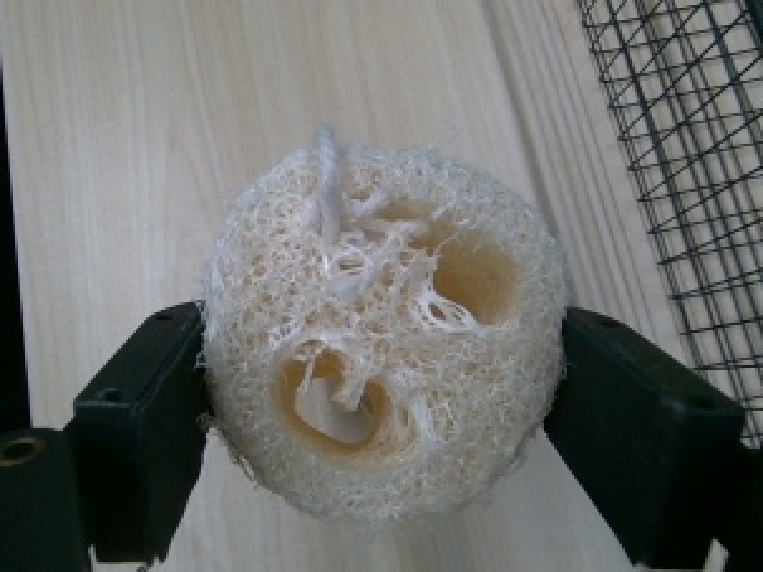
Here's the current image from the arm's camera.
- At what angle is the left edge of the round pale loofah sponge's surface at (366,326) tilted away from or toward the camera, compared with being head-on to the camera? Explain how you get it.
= Normal (right, down, forward): (0.13, 0.00, -0.99)
Result: Toward by 6°
